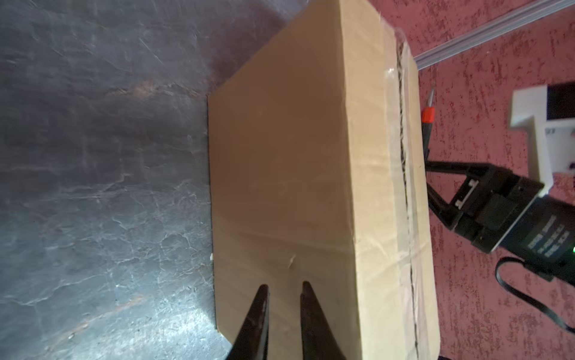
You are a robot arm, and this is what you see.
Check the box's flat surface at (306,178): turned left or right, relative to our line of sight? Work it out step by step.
Normal (right, down, forward): x=-0.73, y=0.01, z=-0.68
Result: left

